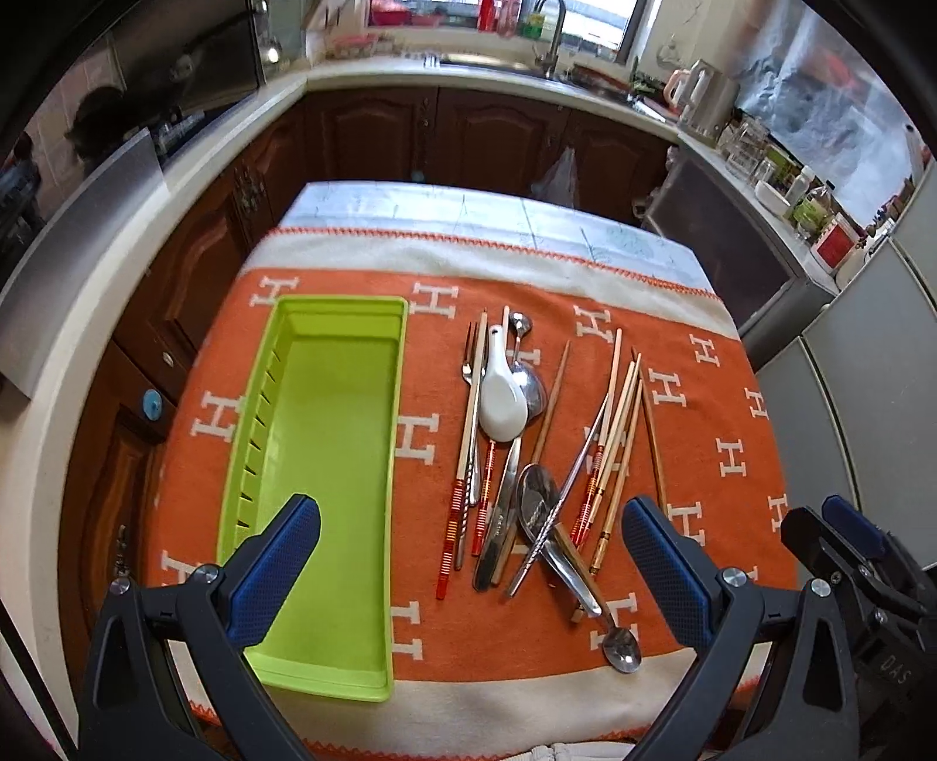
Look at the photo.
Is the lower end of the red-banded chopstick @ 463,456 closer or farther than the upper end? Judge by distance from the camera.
closer

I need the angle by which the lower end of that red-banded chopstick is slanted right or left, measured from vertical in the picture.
left by 9°

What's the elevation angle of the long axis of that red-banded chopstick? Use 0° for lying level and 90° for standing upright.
2°

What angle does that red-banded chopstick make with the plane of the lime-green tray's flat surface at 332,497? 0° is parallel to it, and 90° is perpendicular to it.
1°

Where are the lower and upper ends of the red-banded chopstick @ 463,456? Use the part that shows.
441,599 and 484,311

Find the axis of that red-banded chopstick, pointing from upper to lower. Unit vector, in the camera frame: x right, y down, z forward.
x=-0.13, y=0.85, z=-0.50

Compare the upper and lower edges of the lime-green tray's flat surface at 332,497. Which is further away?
the upper edge

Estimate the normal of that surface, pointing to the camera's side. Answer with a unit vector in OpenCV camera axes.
x=0.17, y=-0.51, z=-0.85

